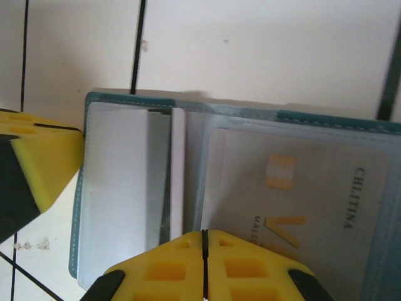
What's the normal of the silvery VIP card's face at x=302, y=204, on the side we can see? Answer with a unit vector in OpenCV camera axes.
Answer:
x=-0.46, y=0.00, z=-0.89
